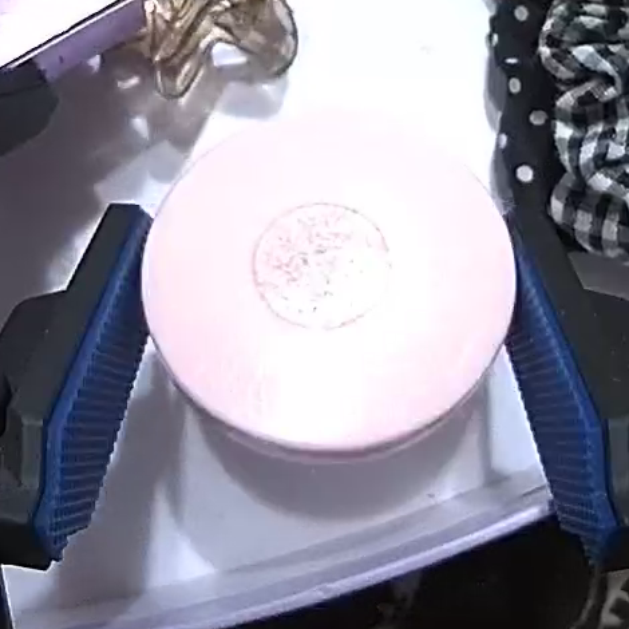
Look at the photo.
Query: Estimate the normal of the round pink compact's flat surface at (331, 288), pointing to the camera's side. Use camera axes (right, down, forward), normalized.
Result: x=-0.04, y=-0.30, z=-0.95
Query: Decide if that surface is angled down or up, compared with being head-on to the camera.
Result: Up.
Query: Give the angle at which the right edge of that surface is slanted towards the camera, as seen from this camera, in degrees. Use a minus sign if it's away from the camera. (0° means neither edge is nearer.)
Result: 1
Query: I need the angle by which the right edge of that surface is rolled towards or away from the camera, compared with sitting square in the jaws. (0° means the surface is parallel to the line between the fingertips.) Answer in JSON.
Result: {"direction": "towards", "degrees": 2}
